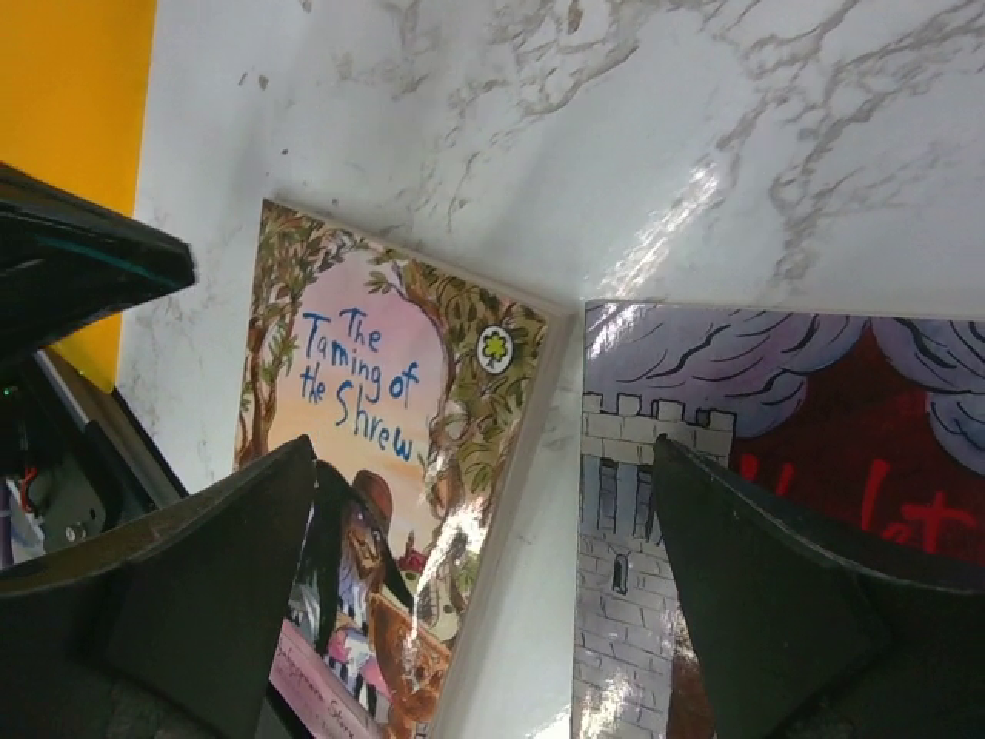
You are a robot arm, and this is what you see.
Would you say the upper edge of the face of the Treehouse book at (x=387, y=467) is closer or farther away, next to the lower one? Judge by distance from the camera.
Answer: closer
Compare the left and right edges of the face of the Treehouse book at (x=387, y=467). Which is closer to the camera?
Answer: right
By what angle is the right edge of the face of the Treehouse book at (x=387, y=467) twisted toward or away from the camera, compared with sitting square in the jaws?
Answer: 37° toward
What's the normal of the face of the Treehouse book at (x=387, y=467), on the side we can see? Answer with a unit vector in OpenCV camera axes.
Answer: [-0.59, 0.09, -0.80]
